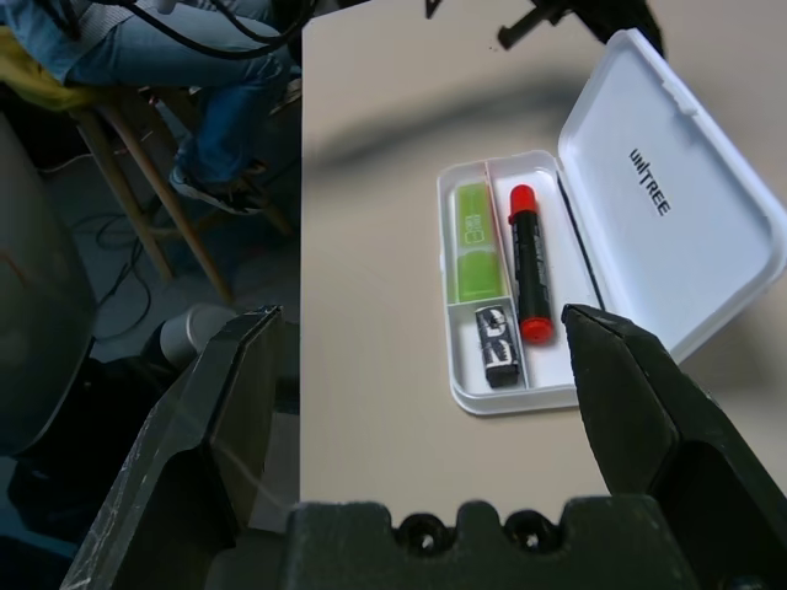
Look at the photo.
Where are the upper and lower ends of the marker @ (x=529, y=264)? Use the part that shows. (x=521, y=184) and (x=537, y=343)
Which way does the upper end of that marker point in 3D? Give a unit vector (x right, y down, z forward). (0.11, -0.76, 0.64)
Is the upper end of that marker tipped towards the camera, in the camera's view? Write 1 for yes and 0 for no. 0
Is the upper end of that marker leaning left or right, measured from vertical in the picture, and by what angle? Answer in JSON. {"direction": "left", "degrees": 6}
